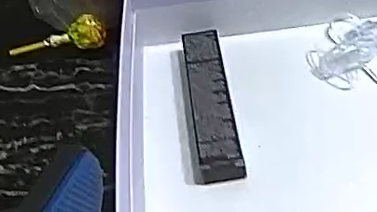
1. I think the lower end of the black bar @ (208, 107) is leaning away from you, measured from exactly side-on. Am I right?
nope
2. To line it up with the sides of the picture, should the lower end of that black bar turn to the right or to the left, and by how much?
turn it 10° left
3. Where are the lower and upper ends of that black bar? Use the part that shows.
(221, 183) and (195, 31)
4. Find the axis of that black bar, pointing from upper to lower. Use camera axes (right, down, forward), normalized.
x=0.10, y=0.73, z=-0.67
